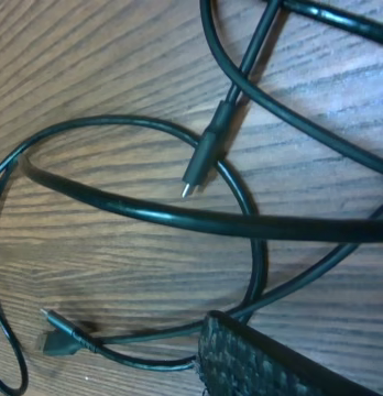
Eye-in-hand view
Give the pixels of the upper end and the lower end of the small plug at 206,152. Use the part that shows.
230,103 and 184,198

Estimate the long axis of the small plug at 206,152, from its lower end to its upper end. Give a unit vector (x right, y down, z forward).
x=0.40, y=-0.89, z=-0.21

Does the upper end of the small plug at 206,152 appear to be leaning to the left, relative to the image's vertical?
nope

